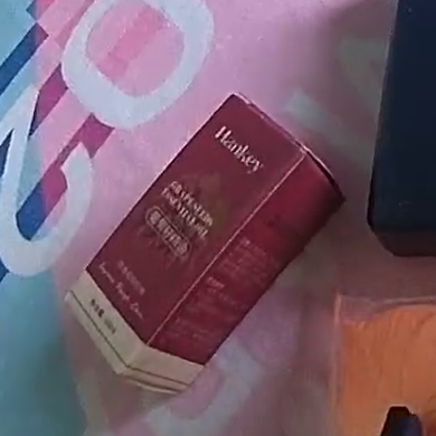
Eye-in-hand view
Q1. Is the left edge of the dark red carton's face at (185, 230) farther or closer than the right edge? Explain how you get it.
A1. Normal (right, down, forward): x=-0.45, y=-0.34, z=-0.82
Result: Farther.

